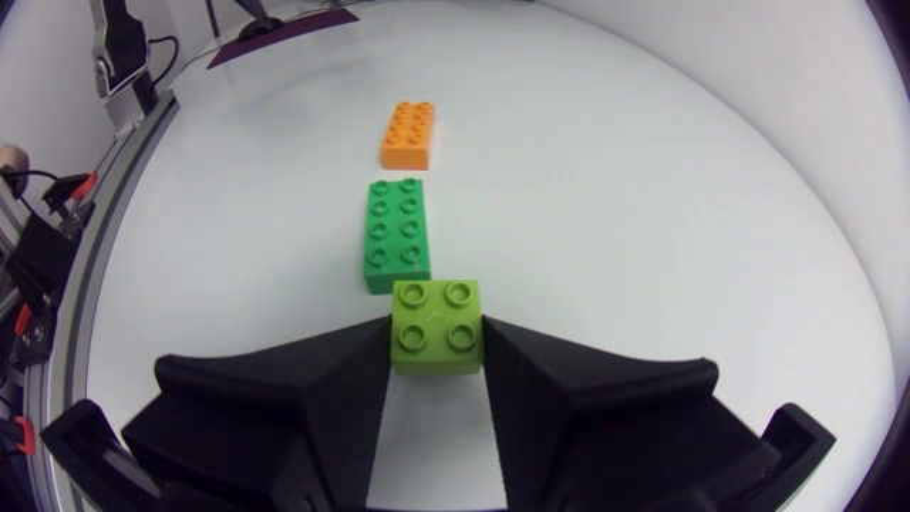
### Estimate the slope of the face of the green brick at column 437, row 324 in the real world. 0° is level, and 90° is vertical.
5 deg

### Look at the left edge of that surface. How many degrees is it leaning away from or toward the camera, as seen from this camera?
0 deg

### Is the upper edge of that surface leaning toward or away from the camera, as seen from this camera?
away

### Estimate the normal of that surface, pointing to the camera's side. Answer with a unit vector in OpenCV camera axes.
x=0.04, y=-0.51, z=-0.86

